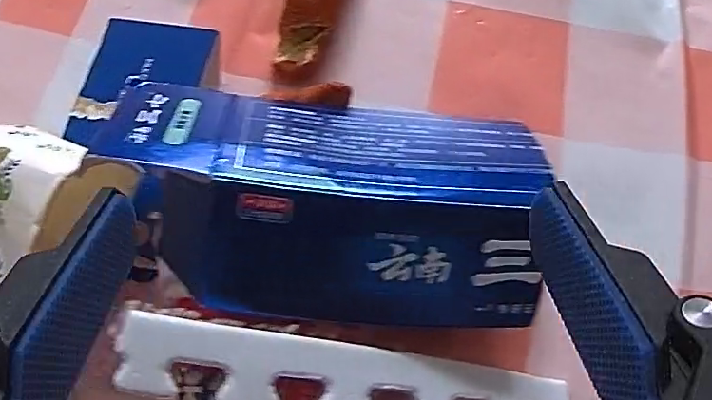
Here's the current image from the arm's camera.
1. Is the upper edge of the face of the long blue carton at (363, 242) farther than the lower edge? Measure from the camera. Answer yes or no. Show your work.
Normal (right, down, forward): x=0.14, y=0.15, z=-0.98
Result: No.
